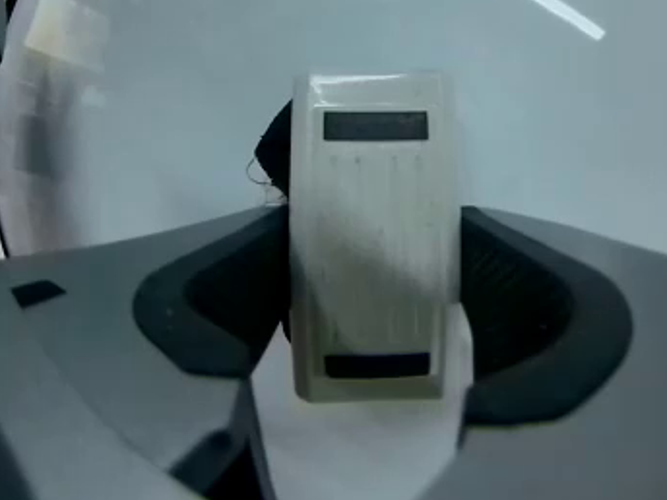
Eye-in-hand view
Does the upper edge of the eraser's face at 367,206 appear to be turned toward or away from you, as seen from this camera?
toward me

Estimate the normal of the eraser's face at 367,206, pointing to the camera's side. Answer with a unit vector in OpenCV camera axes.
x=-0.19, y=0.39, z=-0.90

